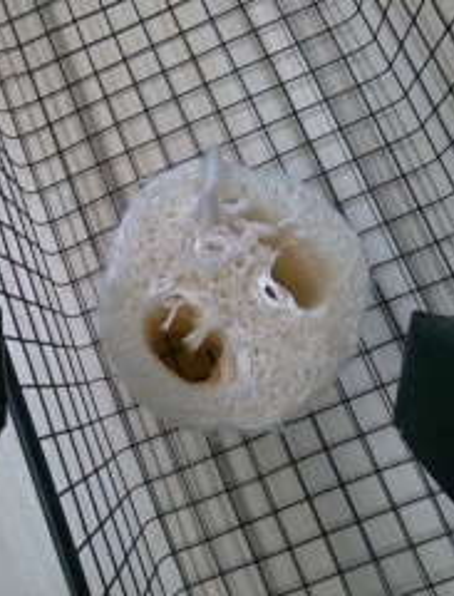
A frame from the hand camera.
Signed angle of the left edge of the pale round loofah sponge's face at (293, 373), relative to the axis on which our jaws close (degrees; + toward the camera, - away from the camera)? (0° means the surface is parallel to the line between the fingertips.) -1
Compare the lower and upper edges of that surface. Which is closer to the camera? the upper edge
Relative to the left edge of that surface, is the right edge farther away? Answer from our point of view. yes
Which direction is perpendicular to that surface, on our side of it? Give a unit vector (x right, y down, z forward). [0.13, 0.08, -0.99]
